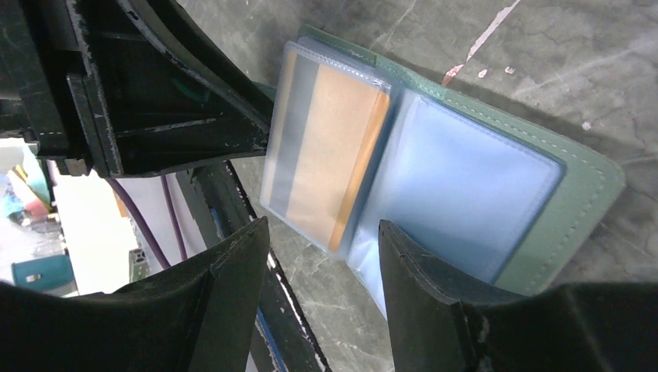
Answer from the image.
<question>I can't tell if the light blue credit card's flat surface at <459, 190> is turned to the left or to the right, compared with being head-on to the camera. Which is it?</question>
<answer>left</answer>
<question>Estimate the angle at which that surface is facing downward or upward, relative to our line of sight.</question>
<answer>13 deg down</answer>
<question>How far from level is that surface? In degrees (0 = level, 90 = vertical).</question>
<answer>1 deg</answer>
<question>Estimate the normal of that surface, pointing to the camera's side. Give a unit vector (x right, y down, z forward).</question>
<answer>[-0.74, 0.19, -0.65]</answer>
